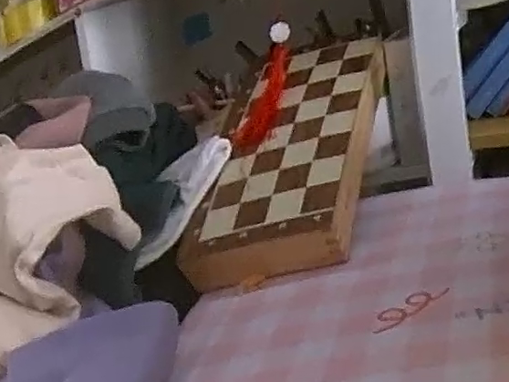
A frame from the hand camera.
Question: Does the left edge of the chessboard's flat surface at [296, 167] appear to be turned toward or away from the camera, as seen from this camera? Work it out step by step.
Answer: Normal (right, down, forward): (-0.40, -0.69, -0.60)
Result: away

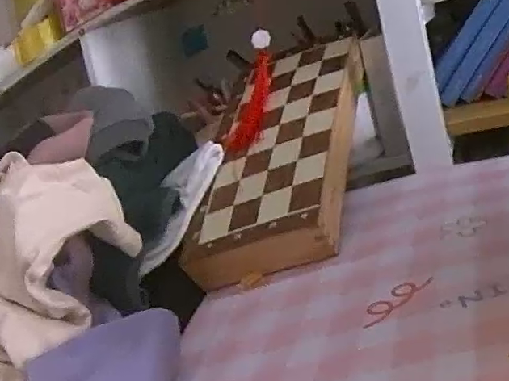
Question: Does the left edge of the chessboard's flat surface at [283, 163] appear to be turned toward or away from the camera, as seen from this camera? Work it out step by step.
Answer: Normal (right, down, forward): (-0.48, -0.65, -0.59)
Result: away

